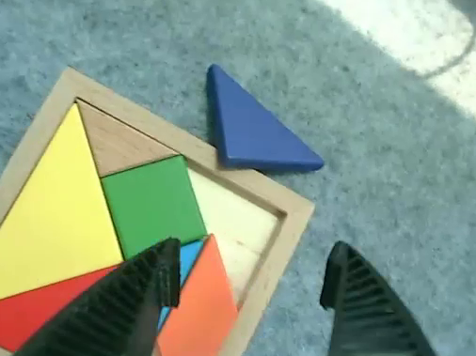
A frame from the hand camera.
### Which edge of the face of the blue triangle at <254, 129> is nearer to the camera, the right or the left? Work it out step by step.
Normal (right, down, forward): x=0.37, y=-0.41, z=-0.83
Result: the left edge

